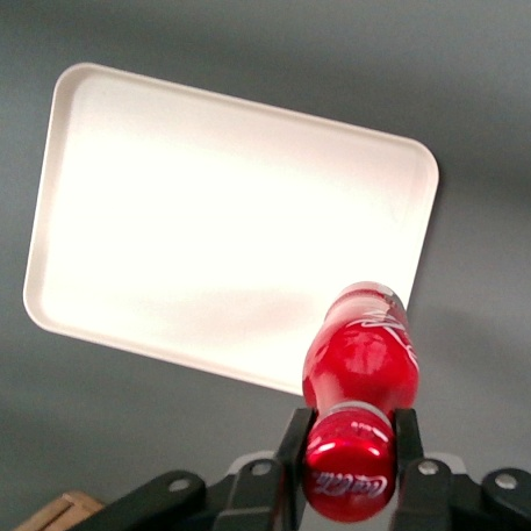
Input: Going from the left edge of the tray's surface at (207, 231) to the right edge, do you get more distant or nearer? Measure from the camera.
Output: Nearer
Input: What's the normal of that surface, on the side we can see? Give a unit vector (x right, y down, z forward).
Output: [-0.27, 0.08, -0.96]
